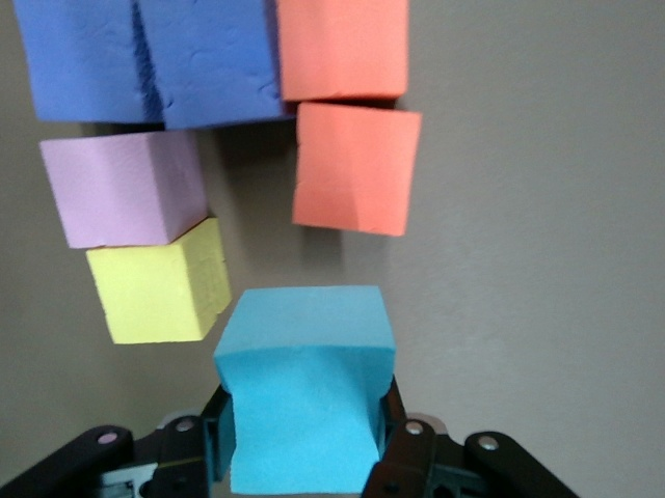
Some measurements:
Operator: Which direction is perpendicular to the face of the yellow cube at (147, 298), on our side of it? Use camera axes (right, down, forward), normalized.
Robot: (-0.05, 0.32, -0.94)
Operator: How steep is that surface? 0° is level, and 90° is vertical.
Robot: 2 deg
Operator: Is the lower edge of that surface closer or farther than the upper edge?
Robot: farther
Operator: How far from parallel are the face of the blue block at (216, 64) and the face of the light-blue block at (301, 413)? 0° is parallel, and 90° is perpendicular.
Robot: 5 deg
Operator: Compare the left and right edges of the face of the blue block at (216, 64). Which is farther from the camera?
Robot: the left edge
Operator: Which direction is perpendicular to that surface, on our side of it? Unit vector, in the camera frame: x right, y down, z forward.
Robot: (-0.09, 0.31, -0.95)
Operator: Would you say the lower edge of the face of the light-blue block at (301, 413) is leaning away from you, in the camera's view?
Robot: yes
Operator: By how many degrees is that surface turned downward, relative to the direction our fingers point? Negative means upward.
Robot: 12
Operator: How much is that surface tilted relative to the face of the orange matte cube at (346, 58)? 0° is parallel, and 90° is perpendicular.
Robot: 4 deg
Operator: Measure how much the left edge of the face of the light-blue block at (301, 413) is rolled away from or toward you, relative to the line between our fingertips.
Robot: 1 deg away from me
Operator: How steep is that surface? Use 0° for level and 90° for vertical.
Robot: 4 deg
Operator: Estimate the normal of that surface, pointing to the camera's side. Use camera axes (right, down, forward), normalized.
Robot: (-0.02, 0.28, -0.96)
